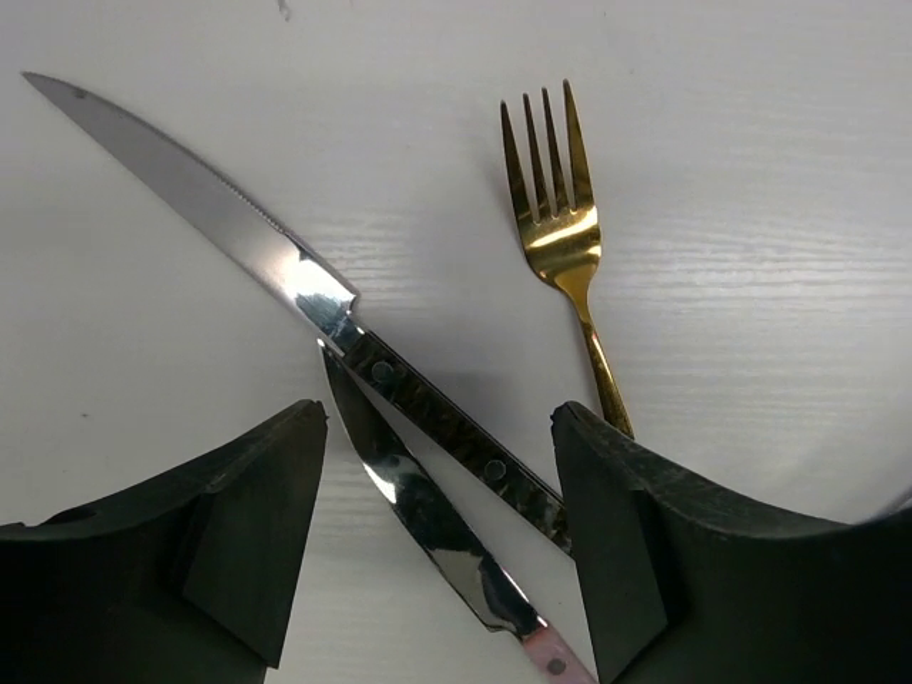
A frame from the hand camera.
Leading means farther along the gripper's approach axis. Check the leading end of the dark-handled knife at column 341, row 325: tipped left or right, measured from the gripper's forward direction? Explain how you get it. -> Ends: left column 46, row 54; right column 579, row 543
Axis, right to left (right, down, forward): (-0.73, -0.68, -0.06)
Fingers: (0.00, -0.77, 0.64)
Result: Left.
